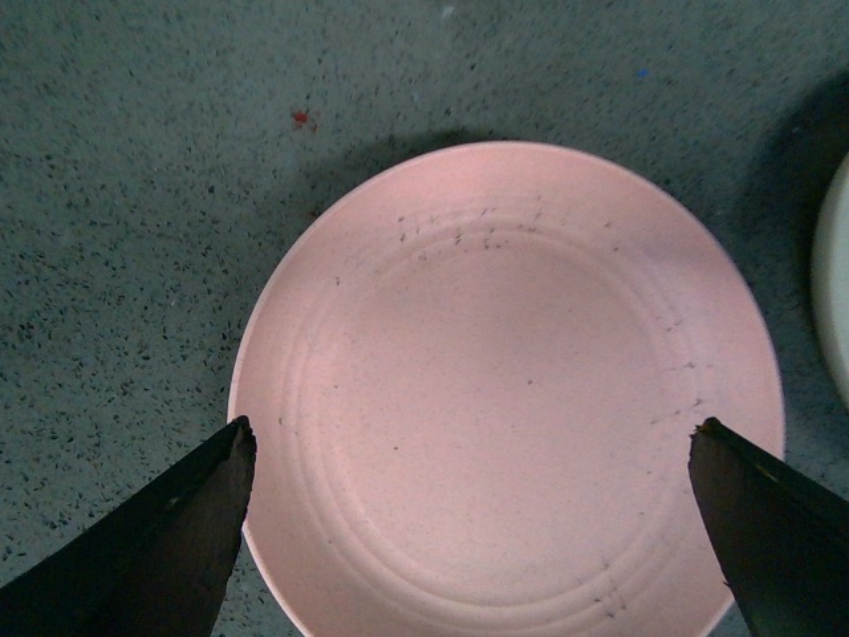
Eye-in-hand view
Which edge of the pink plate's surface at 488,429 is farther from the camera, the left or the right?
Right
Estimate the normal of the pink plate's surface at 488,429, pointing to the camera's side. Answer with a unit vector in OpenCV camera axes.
x=0.12, y=-0.14, z=-0.98
